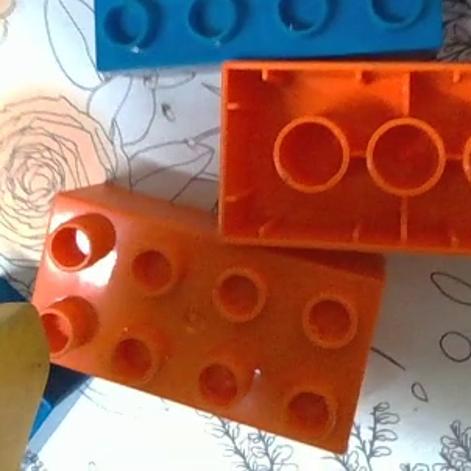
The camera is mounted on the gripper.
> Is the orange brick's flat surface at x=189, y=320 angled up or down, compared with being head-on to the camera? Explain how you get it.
Normal (right, down, forward): [-0.26, 0.17, -0.95]
Result: down
